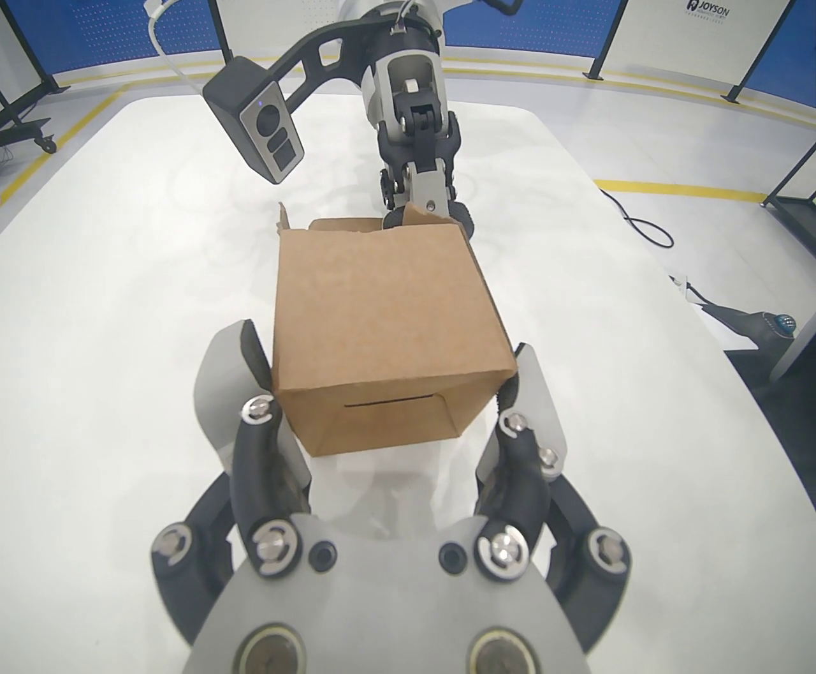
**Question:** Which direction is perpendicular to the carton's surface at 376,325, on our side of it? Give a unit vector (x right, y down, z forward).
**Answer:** [0.09, -0.54, -0.84]

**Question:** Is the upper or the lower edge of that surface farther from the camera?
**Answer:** upper

